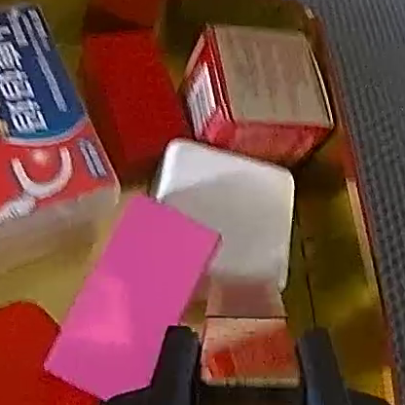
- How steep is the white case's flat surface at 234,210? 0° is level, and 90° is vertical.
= 2°.
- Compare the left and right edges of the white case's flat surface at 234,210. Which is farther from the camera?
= The right edge.
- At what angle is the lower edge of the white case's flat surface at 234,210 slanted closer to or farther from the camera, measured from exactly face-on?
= 23° closer to the camera.
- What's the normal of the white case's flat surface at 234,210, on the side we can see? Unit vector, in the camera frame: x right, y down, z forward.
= x=0.26, y=-0.39, z=-0.88
